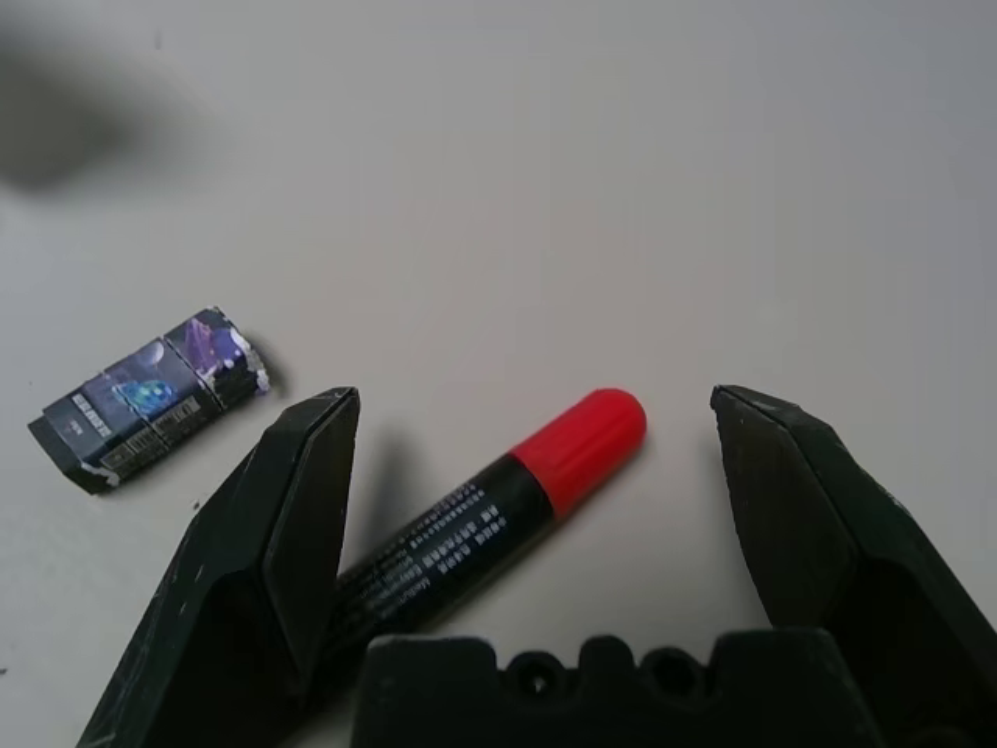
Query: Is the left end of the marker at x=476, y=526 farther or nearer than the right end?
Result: nearer
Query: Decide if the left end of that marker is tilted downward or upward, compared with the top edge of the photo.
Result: down
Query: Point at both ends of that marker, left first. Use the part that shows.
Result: x=297, y=662 and x=638, y=402
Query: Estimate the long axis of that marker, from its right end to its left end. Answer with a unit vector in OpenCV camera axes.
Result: x=-0.76, y=0.50, z=-0.41
